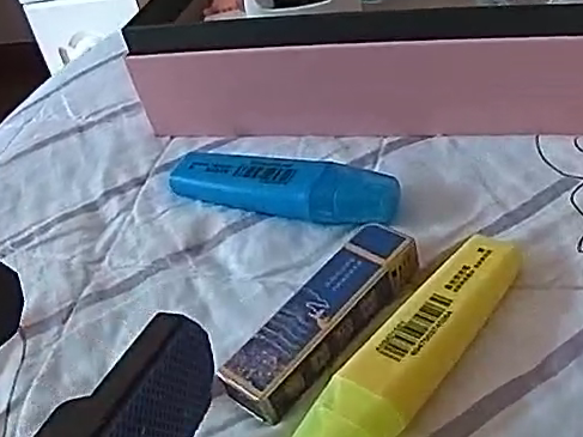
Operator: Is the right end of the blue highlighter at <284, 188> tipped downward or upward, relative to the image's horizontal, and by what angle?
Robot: Down by 8°.
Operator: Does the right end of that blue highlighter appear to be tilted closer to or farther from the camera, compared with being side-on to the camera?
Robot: Closer.
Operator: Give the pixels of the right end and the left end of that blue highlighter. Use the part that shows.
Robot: <399, 204> and <169, 170>
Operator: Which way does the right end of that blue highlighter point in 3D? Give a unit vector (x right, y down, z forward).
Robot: (0.85, 0.13, -0.51)
